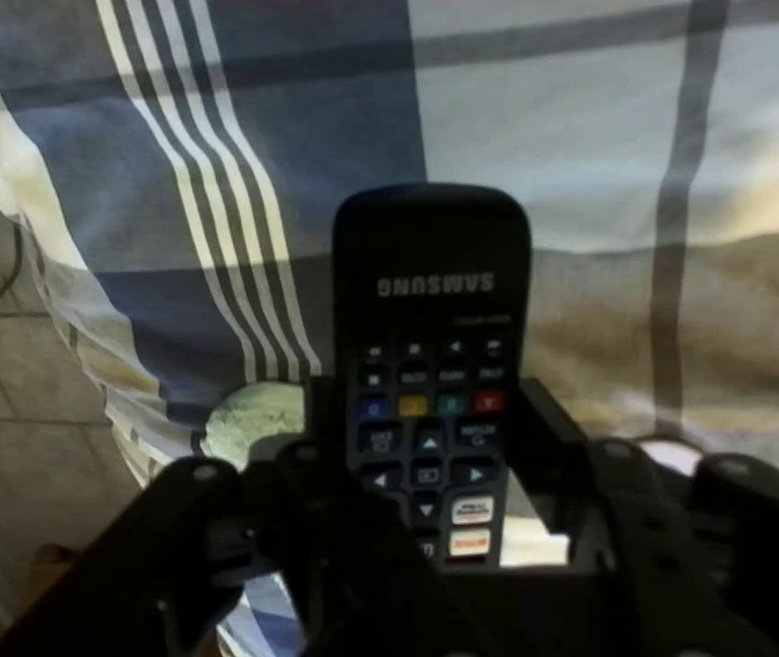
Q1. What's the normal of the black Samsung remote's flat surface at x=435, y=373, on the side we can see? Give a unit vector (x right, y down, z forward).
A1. x=0.20, y=0.37, z=-0.91

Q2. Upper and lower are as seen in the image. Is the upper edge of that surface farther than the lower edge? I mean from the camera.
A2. Nope

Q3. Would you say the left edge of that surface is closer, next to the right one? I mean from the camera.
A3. Yep

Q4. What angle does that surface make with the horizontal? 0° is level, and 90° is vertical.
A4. 26°

